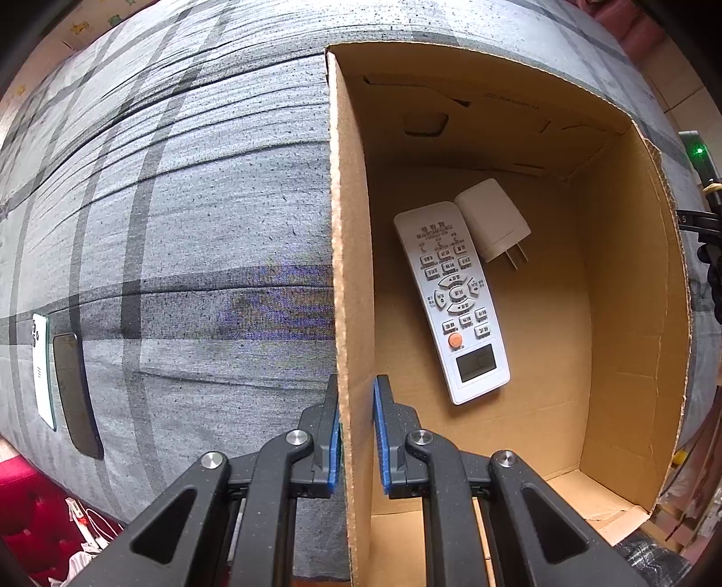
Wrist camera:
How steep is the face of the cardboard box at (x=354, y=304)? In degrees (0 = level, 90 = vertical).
75 degrees
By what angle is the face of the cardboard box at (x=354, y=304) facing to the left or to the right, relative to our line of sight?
74 degrees to the right
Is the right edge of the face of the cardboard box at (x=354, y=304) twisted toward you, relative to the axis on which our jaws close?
No
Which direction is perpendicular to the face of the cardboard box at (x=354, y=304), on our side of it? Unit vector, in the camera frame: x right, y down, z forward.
x=0.96, y=-0.07, z=-0.26
